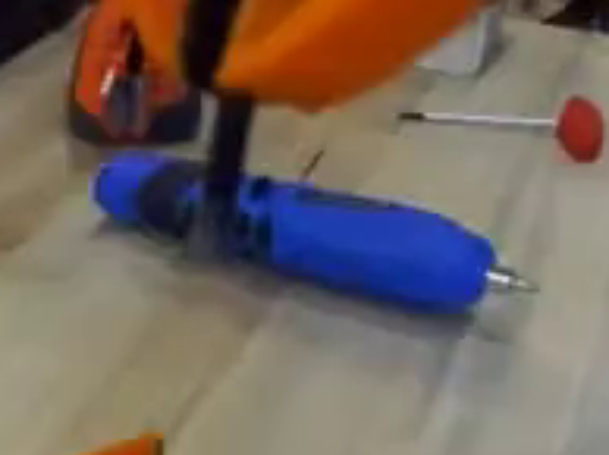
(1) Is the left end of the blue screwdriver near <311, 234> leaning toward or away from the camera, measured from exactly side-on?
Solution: away
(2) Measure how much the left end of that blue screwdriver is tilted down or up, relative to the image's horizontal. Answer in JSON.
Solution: {"direction": "up", "degrees": 14}
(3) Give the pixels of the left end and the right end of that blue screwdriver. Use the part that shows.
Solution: <95, 180> and <535, 290>
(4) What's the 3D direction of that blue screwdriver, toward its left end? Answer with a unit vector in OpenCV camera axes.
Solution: (-0.92, -0.23, 0.32)
